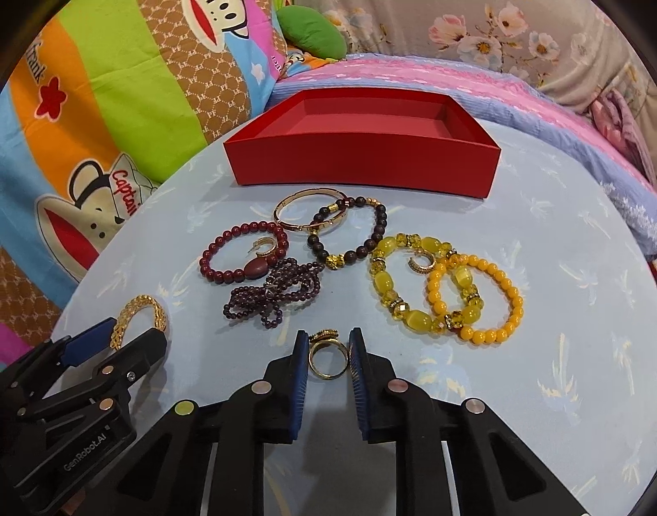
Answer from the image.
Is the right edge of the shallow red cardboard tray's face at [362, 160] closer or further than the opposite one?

closer

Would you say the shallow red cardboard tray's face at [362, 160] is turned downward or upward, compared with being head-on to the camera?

down

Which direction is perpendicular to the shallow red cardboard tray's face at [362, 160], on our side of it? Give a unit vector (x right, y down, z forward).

x=-0.22, y=0.76, z=-0.61

